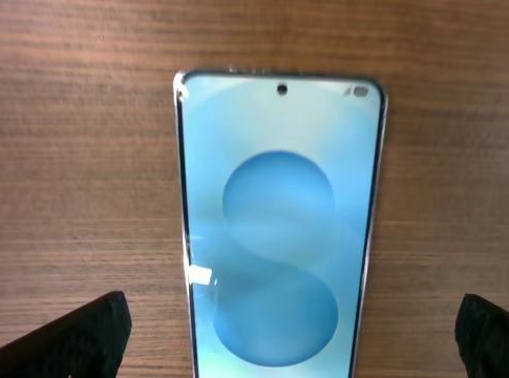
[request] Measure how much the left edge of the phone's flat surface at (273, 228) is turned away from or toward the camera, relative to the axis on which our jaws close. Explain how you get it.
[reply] Normal (right, down, forward): [-0.06, 0.30, -0.95]
Line between the fingertips: [0.99, 0.01, -0.13]
Result: Toward the camera by 4°.
